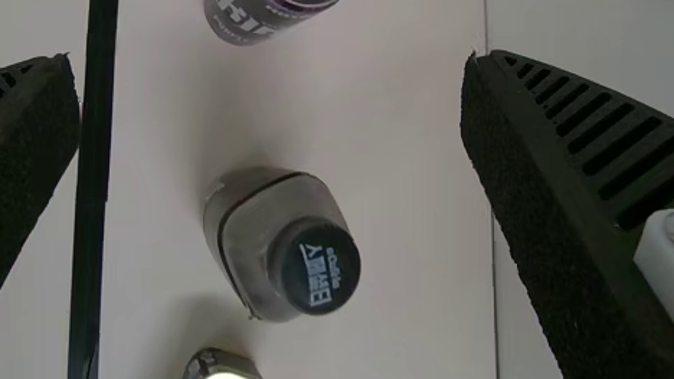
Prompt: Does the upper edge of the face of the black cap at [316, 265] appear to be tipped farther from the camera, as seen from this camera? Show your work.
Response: Normal (right, down, forward): [0.33, 0.10, -0.94]
Result: no

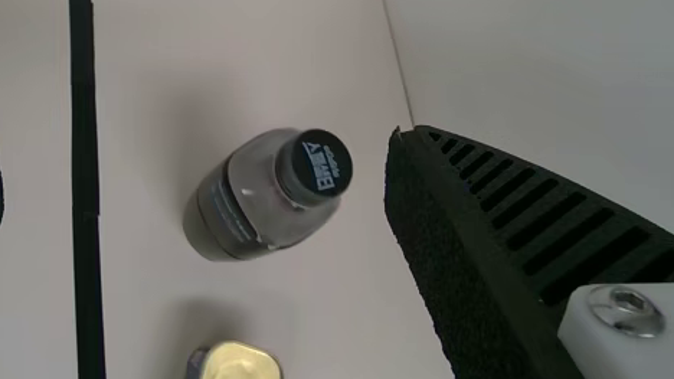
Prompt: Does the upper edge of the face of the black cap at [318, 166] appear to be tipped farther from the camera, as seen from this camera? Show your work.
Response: Normal (right, down, forward): [0.49, -0.24, -0.84]
Result: yes

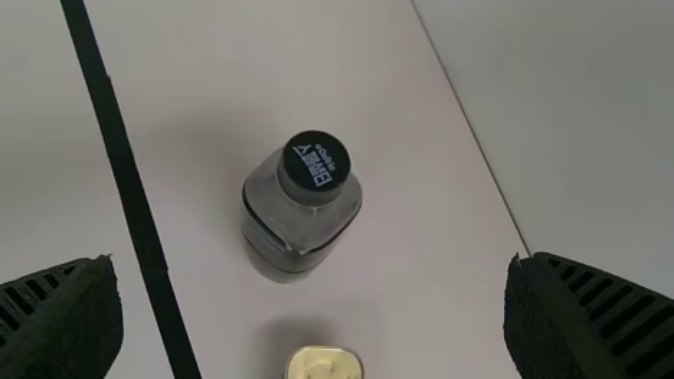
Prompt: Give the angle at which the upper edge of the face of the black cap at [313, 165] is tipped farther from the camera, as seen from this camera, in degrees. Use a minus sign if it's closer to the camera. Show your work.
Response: Normal (right, down, forward): [0.18, -0.37, -0.91]
Result: 25

